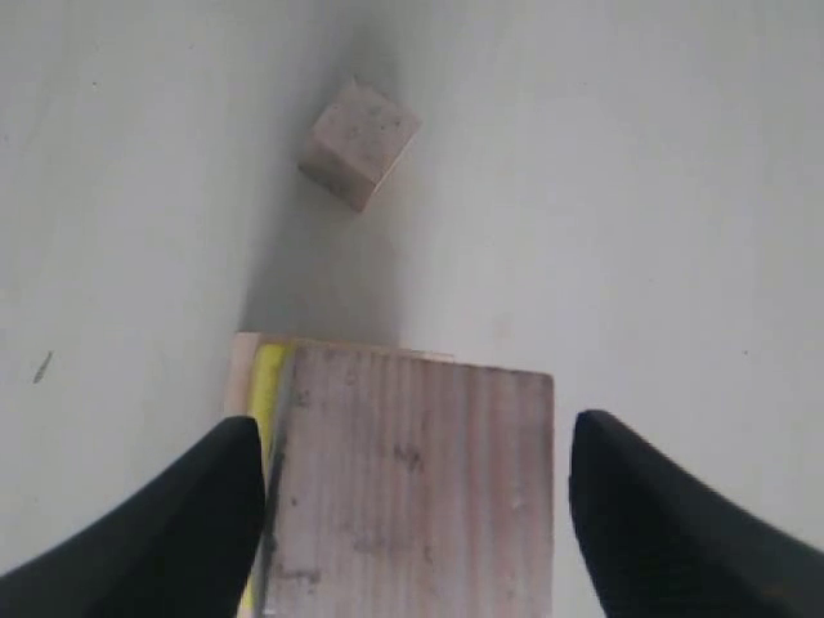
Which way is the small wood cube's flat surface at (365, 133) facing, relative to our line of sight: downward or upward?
Up
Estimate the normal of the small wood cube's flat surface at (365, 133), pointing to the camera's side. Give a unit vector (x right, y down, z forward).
(0.23, -0.15, -0.96)
